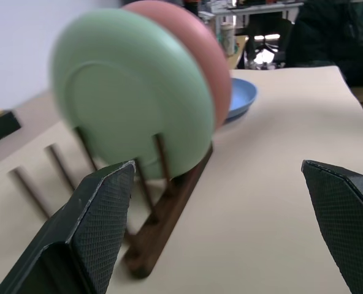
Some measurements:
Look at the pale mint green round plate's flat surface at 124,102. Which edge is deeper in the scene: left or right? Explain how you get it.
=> Normal (right, down, forward): (-0.40, 0.55, -0.73)
Result: left
